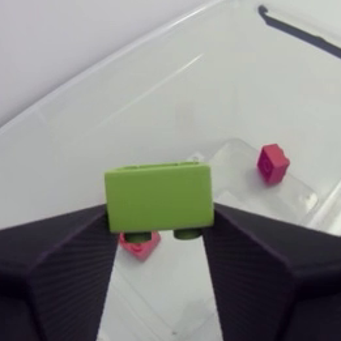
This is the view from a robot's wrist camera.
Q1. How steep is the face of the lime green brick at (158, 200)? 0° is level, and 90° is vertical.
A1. 41 deg

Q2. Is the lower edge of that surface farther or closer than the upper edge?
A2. farther

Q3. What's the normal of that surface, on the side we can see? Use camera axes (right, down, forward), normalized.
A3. (0.03, 0.13, -0.99)

